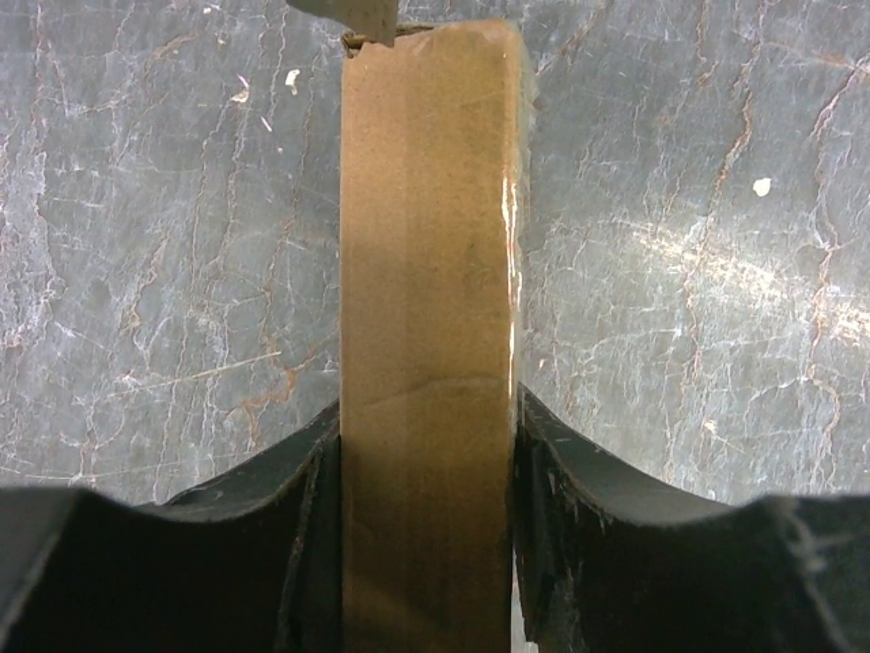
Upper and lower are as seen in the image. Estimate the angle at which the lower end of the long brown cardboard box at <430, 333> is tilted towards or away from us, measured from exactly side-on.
away by 5°
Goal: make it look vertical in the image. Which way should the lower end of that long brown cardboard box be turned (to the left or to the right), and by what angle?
turn it right by 1°
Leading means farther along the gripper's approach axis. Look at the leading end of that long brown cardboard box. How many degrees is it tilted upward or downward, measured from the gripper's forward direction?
up by 43°
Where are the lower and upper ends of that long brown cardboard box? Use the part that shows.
<426, 652> and <434, 19>
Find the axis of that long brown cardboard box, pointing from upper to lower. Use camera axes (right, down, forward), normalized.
(-0.01, 1.00, 0.05)
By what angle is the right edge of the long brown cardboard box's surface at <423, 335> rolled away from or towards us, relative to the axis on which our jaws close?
towards by 8°
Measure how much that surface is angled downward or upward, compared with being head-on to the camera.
down by 4°
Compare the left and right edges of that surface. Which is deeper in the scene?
left
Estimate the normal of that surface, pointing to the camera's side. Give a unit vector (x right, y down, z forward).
(-0.15, 0.05, -0.99)
